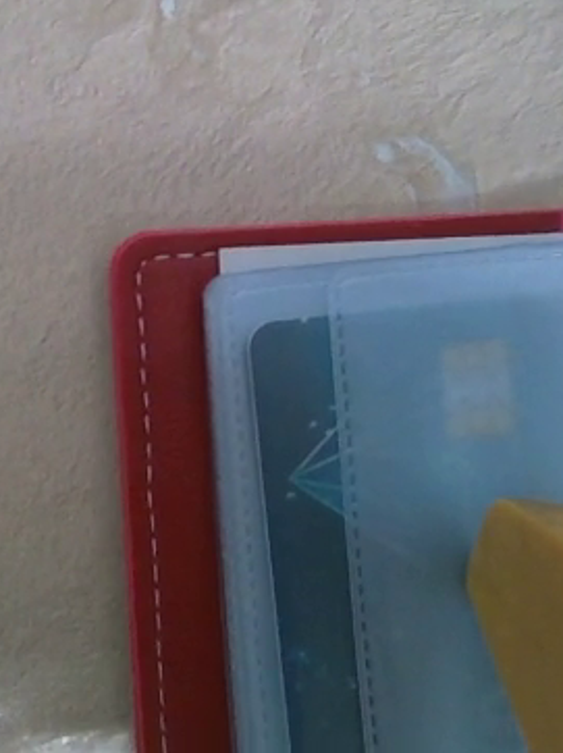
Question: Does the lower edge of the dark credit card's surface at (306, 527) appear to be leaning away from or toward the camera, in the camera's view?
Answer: Away from the camera

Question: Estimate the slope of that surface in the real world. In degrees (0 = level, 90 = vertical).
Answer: 3°

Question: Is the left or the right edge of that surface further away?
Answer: The right edge

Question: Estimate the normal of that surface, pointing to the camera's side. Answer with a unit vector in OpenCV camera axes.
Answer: x=0.25, y=0.15, z=-0.96

